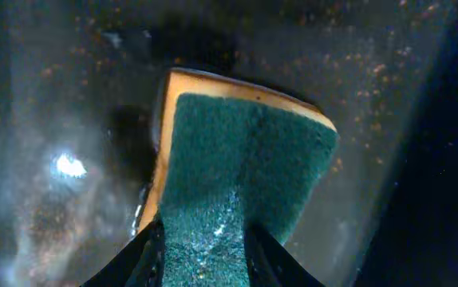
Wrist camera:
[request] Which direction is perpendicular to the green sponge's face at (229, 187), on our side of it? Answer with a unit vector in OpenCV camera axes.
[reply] (0.09, 0.41, -0.91)
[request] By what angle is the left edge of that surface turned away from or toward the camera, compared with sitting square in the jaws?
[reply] toward by 1 deg
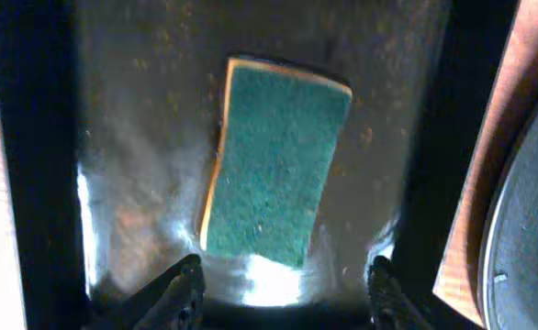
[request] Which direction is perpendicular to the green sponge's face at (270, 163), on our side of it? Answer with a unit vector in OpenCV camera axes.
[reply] (0.01, 0.28, -0.96)
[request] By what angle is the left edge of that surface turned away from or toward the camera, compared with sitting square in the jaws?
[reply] toward by 4 deg
